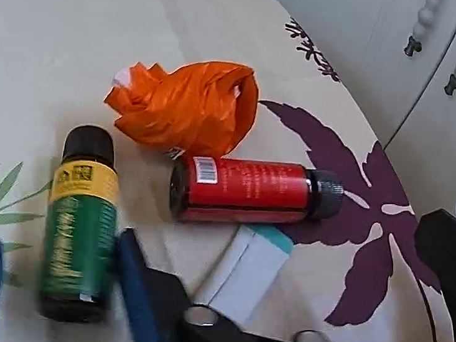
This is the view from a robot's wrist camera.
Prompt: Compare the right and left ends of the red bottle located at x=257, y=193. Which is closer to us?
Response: Left

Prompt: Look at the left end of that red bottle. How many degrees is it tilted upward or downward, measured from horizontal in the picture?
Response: 4° up

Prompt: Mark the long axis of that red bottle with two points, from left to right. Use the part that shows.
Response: x=169, y=186 and x=343, y=198

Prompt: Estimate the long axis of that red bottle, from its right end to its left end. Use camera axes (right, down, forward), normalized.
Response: x=-0.93, y=-0.08, z=-0.36

